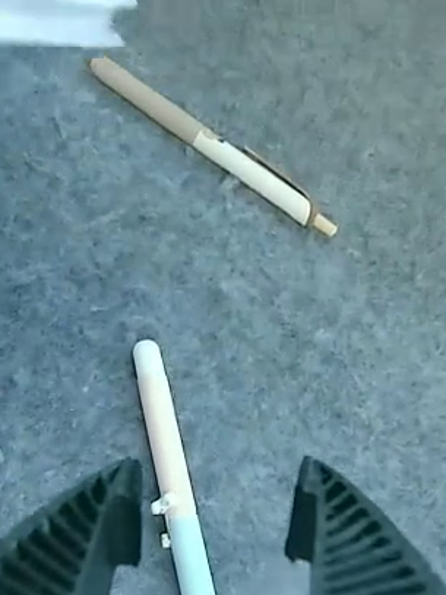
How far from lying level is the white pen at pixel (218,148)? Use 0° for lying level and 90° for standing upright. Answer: 1°
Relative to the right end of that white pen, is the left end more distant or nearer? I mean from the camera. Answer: more distant
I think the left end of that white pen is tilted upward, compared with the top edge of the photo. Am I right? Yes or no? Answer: yes
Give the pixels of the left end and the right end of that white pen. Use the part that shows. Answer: (90,60) and (337,230)
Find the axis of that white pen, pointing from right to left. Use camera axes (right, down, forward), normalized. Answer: [-0.81, -0.58, 0.08]
